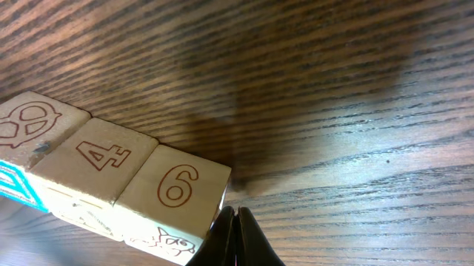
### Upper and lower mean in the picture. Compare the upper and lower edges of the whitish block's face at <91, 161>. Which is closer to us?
Lower.

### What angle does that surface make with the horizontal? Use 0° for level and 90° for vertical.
87°.

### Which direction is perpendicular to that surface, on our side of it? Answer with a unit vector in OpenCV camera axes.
(0.18, -0.69, -0.71)

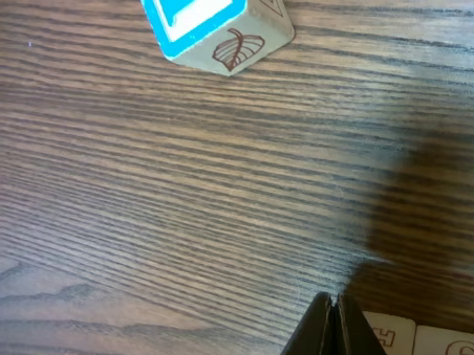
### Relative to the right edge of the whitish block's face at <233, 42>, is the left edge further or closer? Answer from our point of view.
Closer.

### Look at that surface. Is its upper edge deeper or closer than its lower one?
Closer.

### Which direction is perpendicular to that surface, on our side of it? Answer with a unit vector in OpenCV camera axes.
(0.38, 0.92, -0.10)

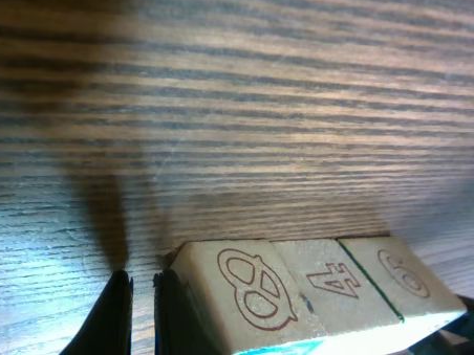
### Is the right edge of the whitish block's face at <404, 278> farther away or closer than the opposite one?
Farther away.

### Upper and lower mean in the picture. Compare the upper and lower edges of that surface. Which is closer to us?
Lower.

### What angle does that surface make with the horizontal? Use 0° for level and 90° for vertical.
89°.

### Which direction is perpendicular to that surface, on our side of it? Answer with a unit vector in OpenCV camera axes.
(0.41, -0.73, -0.54)

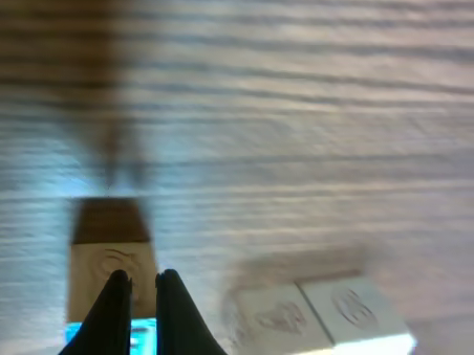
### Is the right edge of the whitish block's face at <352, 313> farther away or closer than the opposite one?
Farther away.

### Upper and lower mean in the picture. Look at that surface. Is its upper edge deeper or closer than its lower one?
Deeper.

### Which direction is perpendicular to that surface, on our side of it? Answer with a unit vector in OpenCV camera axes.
(0.14, -0.81, -0.56)

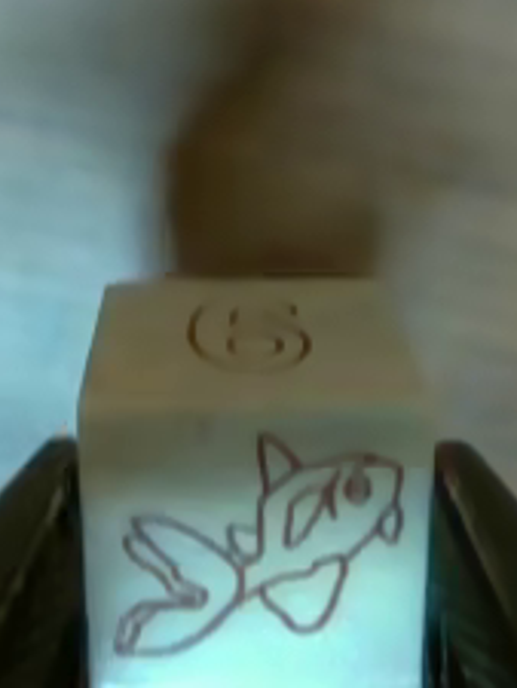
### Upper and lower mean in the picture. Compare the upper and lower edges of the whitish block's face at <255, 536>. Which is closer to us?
Upper.

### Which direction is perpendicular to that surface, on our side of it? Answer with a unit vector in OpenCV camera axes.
(0.07, 0.26, -0.96)

